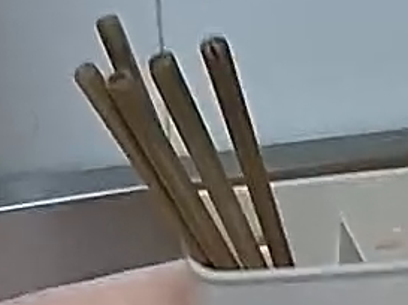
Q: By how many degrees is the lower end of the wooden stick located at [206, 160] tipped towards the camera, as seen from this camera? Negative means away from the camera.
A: -46
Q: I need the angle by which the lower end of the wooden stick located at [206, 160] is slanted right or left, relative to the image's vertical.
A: Right by 25 degrees
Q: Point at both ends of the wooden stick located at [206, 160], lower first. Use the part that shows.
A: [256, 268] and [157, 53]
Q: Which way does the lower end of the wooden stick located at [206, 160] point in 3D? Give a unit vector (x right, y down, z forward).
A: (0.30, 0.65, 0.70)
